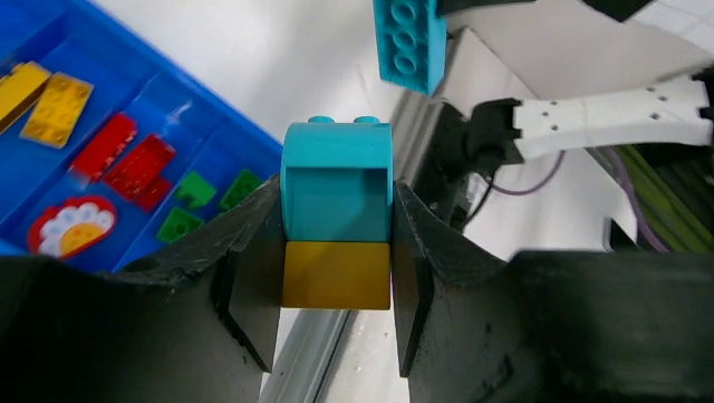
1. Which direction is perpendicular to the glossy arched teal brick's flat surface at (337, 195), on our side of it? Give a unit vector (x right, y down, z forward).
(-0.04, 0.10, -0.99)
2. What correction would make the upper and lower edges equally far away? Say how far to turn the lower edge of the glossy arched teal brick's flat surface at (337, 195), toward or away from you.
turn it toward me by 5°
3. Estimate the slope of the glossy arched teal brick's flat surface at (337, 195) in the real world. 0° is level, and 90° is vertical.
41°
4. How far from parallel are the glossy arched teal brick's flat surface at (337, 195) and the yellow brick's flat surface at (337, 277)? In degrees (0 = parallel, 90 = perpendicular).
4°
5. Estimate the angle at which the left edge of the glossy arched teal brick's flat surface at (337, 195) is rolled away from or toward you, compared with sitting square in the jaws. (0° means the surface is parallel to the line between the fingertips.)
away by 2°
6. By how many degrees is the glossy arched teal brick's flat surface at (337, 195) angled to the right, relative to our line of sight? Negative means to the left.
-5
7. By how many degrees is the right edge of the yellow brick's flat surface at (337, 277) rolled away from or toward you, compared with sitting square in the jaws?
toward by 4°
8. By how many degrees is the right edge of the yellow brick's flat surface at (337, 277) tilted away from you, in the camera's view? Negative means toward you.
-7
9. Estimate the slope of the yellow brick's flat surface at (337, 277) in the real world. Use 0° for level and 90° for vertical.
41°
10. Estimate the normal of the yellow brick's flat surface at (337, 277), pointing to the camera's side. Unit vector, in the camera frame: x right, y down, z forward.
(-0.07, 0.03, -1.00)
